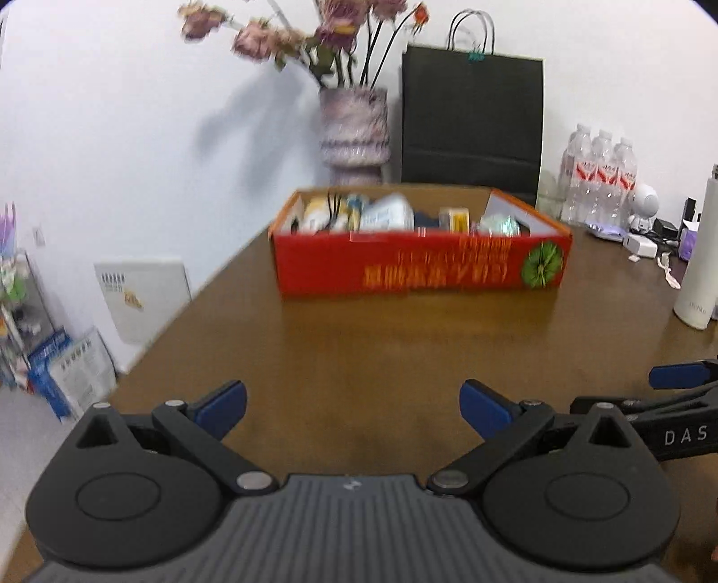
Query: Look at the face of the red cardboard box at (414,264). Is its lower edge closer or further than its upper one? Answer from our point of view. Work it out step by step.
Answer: Normal (right, down, forward): (0.06, 0.53, -0.84)
Result: further
